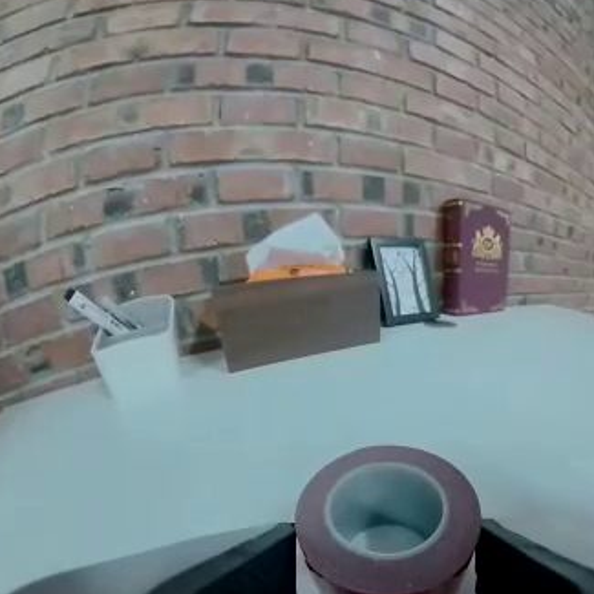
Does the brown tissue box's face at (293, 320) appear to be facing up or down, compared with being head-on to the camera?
Down
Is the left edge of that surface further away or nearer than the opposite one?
Nearer
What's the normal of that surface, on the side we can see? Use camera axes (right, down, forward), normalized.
(0.25, 0.12, -0.96)
